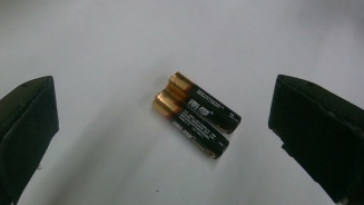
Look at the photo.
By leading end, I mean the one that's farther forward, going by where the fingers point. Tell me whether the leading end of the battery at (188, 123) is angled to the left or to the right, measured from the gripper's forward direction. left
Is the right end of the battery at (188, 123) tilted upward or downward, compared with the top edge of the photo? down
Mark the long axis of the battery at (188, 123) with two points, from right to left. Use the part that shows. (223, 152) and (156, 96)
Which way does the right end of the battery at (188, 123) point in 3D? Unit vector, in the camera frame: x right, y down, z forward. [0.77, 0.63, -0.06]
